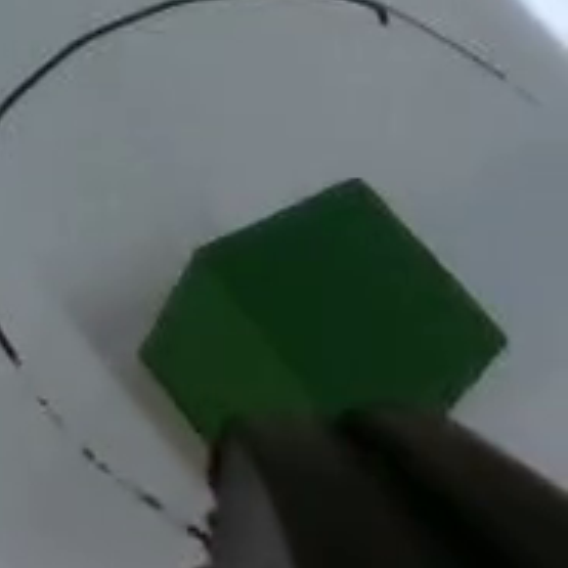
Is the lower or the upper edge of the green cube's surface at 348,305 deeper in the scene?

upper

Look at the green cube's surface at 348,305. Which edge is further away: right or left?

right

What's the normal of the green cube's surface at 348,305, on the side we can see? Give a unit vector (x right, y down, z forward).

[0.31, -0.47, -0.83]

